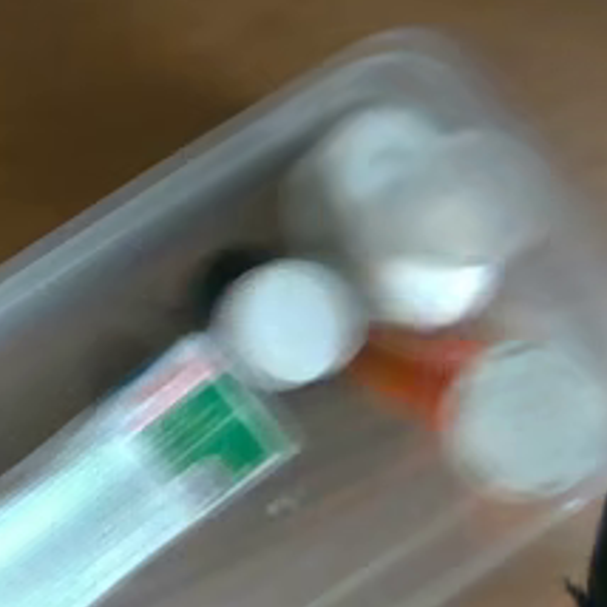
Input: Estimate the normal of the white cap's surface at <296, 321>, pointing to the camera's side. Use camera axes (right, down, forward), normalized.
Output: x=0.07, y=-0.01, z=-1.00
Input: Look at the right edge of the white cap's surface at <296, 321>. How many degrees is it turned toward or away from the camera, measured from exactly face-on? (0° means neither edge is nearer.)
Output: 3 degrees away
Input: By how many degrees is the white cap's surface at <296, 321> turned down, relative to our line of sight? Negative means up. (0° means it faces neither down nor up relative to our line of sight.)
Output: 1
